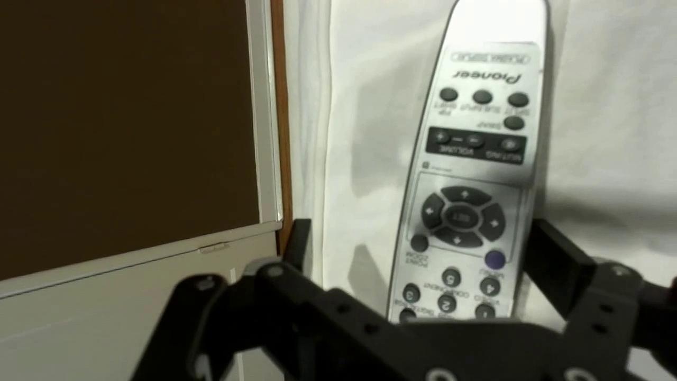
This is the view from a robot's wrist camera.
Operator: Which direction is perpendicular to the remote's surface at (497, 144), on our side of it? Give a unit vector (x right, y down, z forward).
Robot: x=-0.42, y=0.00, z=-0.91
